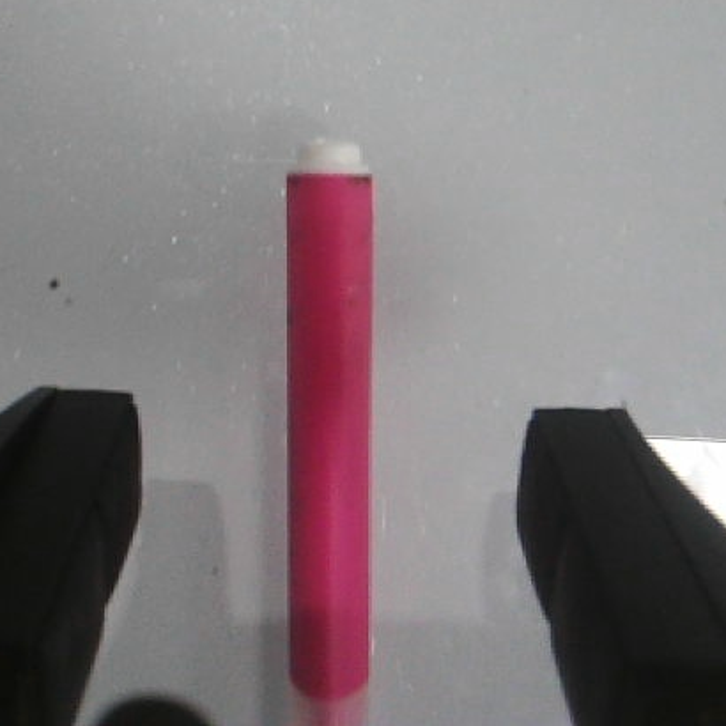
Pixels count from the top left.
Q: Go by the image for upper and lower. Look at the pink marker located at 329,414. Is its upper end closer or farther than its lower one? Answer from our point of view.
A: Closer
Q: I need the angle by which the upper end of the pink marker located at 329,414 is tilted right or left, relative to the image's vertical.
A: 0°
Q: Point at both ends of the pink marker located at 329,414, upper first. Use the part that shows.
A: 329,140 and 329,725
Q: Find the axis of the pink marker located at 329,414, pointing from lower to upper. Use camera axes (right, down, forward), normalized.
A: (0.00, -0.98, -0.21)
